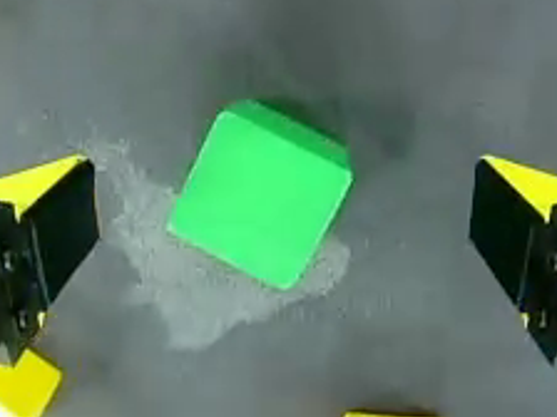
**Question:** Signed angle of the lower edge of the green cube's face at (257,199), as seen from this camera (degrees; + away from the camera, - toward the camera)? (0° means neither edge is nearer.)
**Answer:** 16

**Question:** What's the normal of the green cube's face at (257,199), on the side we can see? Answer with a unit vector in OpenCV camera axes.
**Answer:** (-0.10, 0.28, -0.95)

